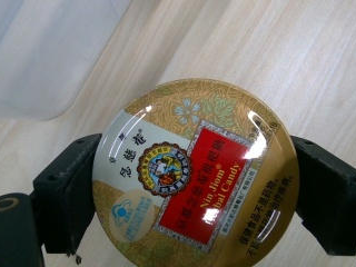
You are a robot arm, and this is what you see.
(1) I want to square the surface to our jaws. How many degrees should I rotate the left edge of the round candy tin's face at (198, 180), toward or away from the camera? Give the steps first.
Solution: Normal (right, down, forward): x=0.00, y=0.04, z=-1.00
Line between the fingertips: x=1.00, y=0.01, z=0.04
Result: Turn it toward the camera by 2°
